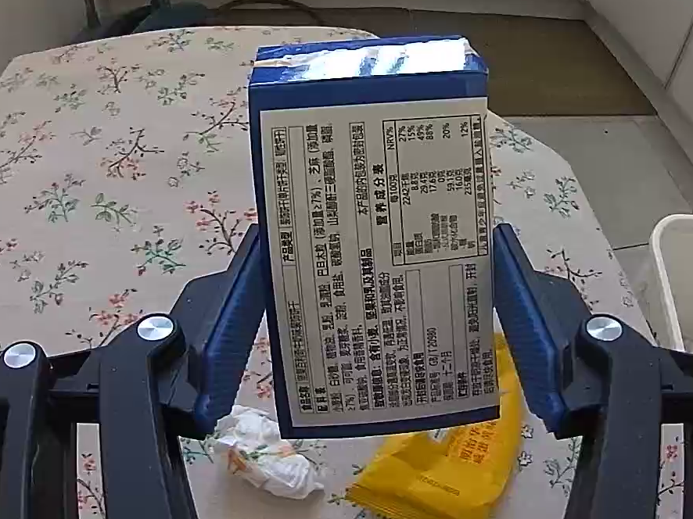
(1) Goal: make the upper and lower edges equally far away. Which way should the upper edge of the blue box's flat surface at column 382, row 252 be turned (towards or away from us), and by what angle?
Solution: Turn it away from us by 12 deg
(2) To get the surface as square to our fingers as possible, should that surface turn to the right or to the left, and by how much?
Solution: Turn it left by 4 deg
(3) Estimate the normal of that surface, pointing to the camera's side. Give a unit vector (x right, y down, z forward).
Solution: (0.00, 0.22, -0.98)
